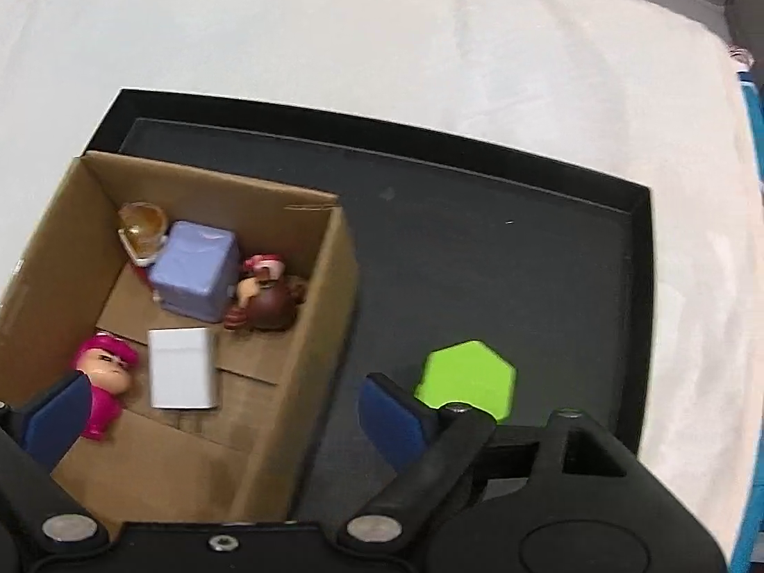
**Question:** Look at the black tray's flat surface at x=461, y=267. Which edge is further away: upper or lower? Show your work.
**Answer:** Normal (right, down, forward): (0.06, -0.34, -0.94)
Result: Upper.

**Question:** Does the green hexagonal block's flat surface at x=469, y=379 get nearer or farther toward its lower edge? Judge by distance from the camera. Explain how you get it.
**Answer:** Normal (right, down, forward): (0.02, -0.56, -0.83)
Result: Nearer.

